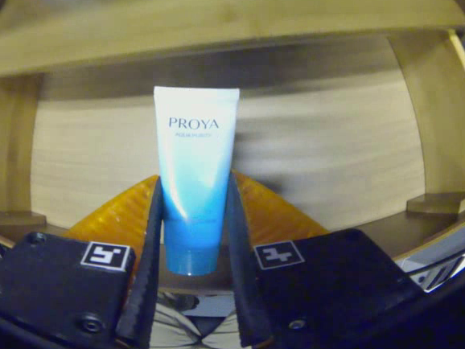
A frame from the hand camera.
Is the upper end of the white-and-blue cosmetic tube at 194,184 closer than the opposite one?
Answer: Yes.
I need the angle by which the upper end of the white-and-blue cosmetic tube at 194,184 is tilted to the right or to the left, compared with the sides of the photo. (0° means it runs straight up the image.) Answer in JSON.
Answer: {"direction": "right", "degrees": 2}
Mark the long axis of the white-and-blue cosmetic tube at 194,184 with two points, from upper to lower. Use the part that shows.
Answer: 198,88 and 191,275
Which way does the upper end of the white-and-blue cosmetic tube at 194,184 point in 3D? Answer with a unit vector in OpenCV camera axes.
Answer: [0.05, -0.93, -0.35]
